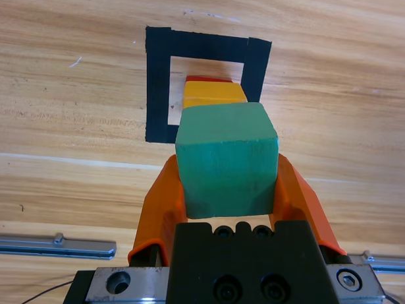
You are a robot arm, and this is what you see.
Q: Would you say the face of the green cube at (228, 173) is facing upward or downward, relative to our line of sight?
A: Downward.
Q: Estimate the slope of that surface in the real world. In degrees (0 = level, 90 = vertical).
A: 1 degree.
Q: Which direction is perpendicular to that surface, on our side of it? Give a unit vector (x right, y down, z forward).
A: (-0.02, 0.48, -0.88)
